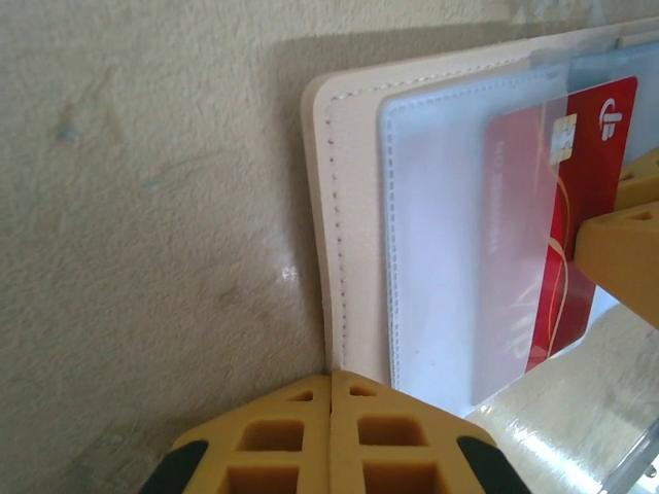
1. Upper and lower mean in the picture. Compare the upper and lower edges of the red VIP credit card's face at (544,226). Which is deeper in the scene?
The lower edge.
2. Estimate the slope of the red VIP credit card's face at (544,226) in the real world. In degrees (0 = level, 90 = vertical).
9 deg.
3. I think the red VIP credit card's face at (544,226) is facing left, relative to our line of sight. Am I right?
Nope.
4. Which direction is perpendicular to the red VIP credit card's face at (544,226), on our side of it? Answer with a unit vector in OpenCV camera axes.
(0.41, 0.35, -0.84)
